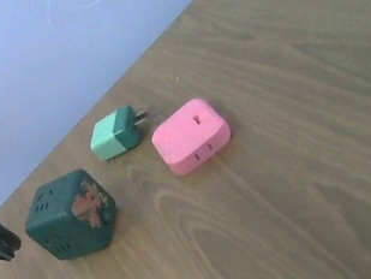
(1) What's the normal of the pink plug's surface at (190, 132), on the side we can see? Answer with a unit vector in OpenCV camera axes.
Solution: [-0.49, -0.65, -0.58]
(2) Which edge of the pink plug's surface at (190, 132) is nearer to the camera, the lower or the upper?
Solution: lower
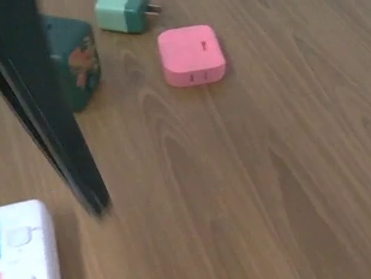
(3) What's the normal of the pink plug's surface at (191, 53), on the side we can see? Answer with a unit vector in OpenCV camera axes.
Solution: [-0.02, -0.70, -0.71]
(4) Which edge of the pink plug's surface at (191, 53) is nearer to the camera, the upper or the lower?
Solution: lower
